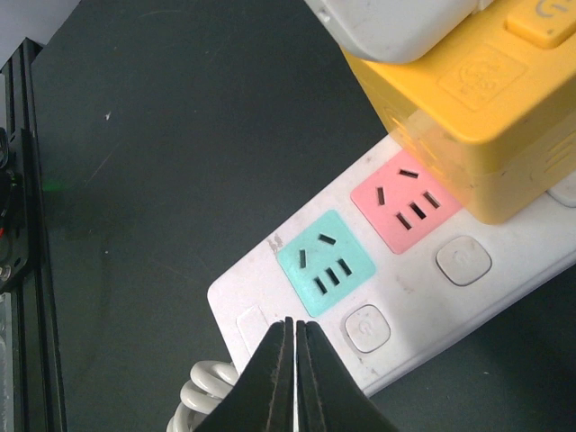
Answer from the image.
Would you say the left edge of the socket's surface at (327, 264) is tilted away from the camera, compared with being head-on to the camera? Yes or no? Yes
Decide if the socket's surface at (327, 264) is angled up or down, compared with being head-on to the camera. Up
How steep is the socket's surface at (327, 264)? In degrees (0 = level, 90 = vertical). 1 degree
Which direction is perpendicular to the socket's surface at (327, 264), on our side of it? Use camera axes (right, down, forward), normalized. x=-0.48, y=-0.29, z=-0.83
